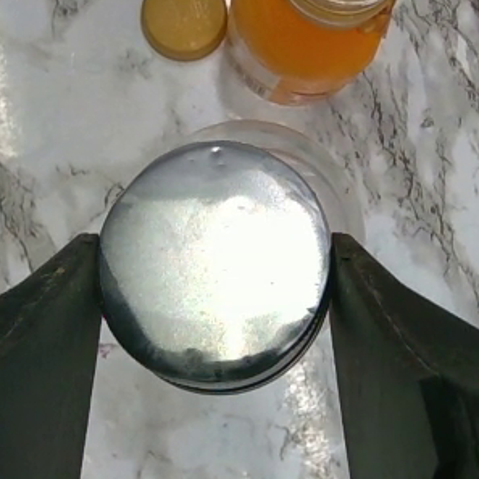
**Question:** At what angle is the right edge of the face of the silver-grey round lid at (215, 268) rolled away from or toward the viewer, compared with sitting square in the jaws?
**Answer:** toward by 3 degrees

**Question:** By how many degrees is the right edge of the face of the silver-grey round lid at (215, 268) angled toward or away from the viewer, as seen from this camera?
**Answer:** toward by 6 degrees

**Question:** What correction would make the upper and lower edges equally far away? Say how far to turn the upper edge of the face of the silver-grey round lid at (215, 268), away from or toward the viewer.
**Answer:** turn it toward the viewer by 8 degrees

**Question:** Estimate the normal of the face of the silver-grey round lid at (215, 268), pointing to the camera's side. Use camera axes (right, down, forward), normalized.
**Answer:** (-0.06, -0.18, -0.98)

